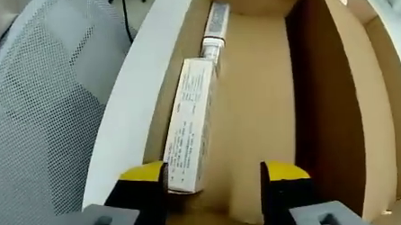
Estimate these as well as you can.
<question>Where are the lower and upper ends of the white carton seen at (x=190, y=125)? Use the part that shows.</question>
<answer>(x=182, y=192) and (x=199, y=58)</answer>
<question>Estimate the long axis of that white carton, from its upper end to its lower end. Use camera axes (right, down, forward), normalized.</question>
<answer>(-0.11, 0.94, -0.33)</answer>
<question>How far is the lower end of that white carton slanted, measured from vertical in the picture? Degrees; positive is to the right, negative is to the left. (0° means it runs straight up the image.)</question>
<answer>-7</answer>
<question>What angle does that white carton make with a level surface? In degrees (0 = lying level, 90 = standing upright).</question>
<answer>1°</answer>
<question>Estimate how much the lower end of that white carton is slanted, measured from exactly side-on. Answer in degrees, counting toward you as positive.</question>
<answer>17</answer>
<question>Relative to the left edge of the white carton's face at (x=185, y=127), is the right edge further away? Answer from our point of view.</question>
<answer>Nope</answer>
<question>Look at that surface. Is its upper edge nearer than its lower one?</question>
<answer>Nope</answer>
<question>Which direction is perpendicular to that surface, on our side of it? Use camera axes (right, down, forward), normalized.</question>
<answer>(-0.08, -0.35, -0.93)</answer>
